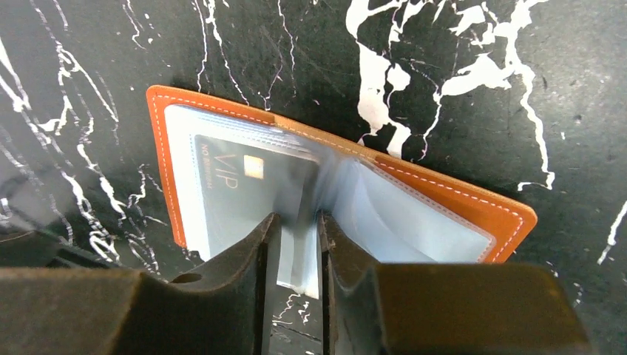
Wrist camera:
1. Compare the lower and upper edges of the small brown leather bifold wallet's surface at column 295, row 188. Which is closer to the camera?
Upper
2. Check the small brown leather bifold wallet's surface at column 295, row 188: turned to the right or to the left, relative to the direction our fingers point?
Left
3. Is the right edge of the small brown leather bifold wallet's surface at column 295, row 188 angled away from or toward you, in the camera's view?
Toward
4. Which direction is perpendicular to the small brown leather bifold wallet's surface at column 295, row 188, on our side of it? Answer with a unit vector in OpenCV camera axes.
[-0.33, 0.52, -0.79]
